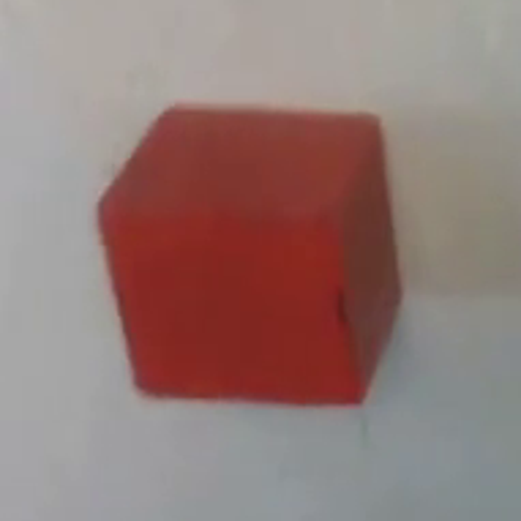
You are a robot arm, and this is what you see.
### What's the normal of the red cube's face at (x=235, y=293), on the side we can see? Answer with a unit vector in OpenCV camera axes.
(-0.23, 0.50, -0.84)

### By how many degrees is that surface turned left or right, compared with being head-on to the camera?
Left by 16 deg.

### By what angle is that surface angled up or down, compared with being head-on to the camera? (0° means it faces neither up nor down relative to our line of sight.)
Down by 32 deg.

